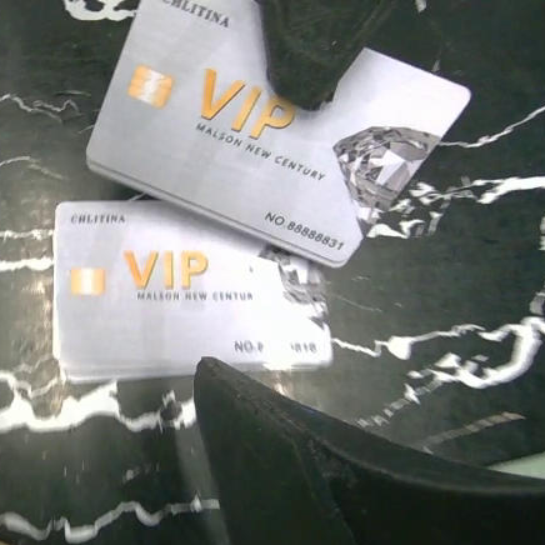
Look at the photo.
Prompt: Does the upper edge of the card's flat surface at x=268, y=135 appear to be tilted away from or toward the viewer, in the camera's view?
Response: toward the viewer

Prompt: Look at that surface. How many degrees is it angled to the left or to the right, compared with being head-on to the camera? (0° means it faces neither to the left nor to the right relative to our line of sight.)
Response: to the right by 7°

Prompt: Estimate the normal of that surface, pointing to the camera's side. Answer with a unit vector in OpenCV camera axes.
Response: [0.12, 0.47, -0.87]

